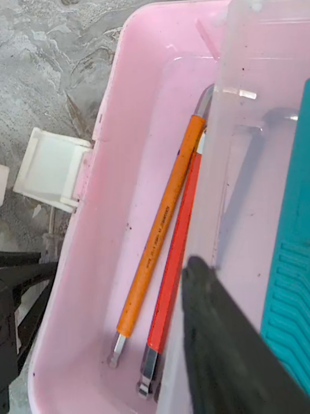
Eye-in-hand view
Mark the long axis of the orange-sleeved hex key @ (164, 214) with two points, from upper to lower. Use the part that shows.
(209, 84) and (111, 366)
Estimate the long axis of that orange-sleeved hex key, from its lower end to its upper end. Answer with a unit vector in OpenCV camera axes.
x=0.39, y=-0.92, z=0.00
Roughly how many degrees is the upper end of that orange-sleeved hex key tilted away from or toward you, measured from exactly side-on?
0°.
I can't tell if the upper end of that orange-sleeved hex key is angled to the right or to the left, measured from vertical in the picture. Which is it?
To the right.
